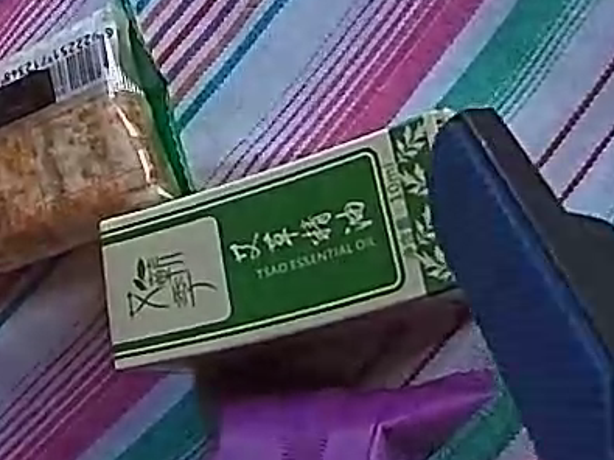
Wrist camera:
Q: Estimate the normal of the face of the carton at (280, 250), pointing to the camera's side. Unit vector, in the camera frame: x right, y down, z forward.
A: (-0.40, -0.12, -0.91)
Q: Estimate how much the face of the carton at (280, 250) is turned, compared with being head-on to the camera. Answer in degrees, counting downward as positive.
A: -7
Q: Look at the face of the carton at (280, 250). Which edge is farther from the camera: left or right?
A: left
